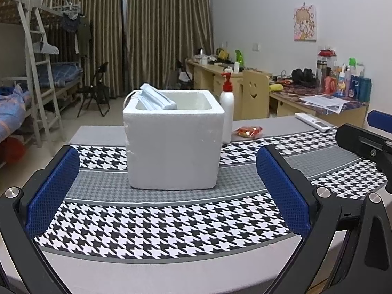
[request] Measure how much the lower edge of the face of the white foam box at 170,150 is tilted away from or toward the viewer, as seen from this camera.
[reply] away by 28°
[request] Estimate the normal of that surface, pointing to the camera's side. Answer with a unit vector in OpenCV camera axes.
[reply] (0.11, 0.46, -0.88)
